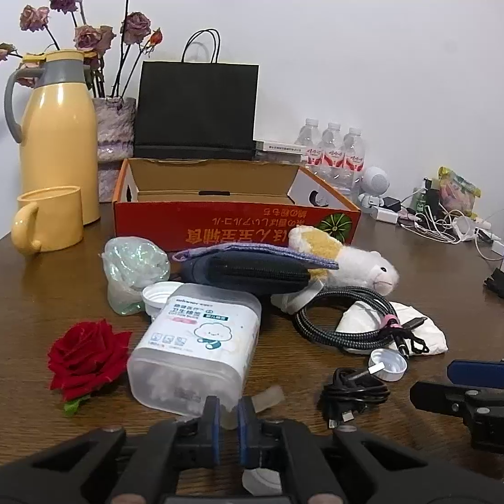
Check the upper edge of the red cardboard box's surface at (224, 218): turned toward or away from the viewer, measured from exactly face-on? Toward.
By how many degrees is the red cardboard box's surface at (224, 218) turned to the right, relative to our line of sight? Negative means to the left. 12
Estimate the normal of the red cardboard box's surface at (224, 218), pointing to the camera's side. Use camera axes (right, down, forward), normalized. x=0.26, y=0.51, z=-0.82
